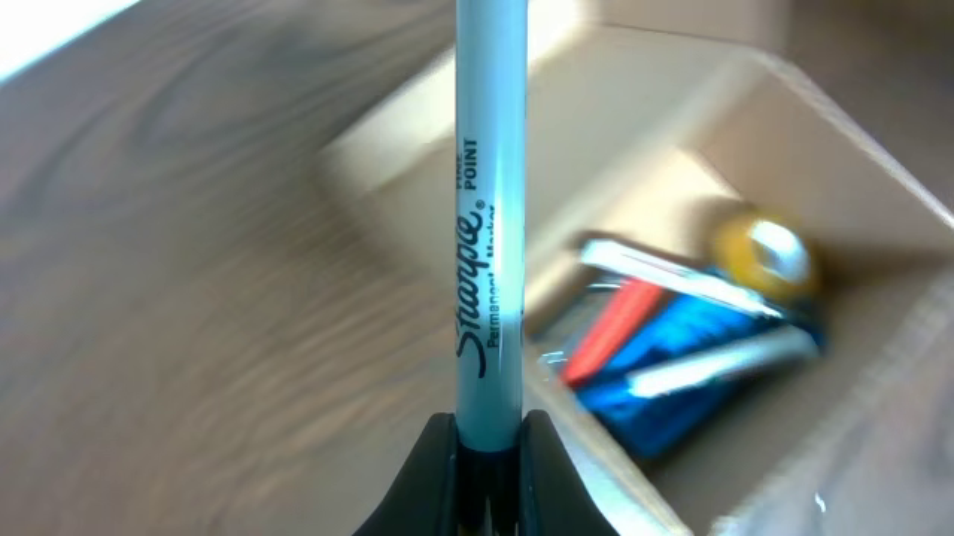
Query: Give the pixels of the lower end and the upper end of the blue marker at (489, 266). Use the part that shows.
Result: (486, 530) and (492, 0)
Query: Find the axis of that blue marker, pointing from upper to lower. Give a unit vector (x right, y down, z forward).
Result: x=-0.01, y=0.99, z=0.15
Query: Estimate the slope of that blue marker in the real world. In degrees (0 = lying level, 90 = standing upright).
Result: 20 degrees
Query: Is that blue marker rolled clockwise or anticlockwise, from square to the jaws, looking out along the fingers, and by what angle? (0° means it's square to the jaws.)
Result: 0 degrees
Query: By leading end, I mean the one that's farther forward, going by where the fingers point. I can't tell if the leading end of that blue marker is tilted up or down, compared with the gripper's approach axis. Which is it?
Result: up
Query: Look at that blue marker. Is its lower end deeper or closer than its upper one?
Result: deeper
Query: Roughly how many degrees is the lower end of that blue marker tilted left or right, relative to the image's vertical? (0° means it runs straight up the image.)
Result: 1 degree left
